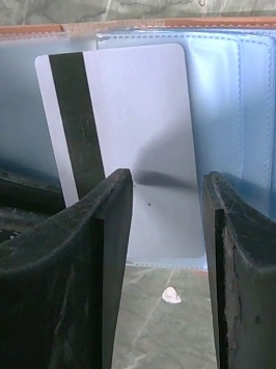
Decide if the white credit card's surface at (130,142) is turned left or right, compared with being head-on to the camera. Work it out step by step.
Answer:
Normal (right, down, forward): [-0.37, 0.47, -0.80]
Result: Left.
